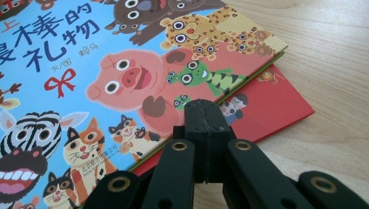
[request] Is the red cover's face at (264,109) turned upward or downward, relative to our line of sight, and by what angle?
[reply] 23 deg upward
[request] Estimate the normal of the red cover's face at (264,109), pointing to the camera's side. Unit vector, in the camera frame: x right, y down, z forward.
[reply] [-0.16, -0.41, -0.90]
